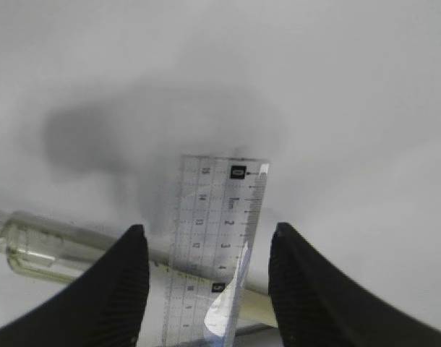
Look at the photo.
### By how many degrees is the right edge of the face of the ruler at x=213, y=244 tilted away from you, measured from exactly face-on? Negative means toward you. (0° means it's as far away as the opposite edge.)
2

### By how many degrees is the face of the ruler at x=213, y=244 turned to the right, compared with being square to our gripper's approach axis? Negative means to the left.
-1

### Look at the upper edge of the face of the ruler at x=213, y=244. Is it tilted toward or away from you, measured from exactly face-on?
toward

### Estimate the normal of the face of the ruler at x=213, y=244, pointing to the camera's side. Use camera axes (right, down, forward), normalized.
[0.04, 0.44, -0.90]

